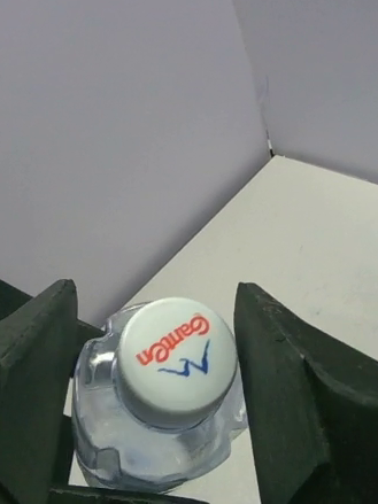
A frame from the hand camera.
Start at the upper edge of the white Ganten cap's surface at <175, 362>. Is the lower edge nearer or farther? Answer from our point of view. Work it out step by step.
Normal (right, down, forward): [0.13, -0.39, -0.91]
Result: nearer
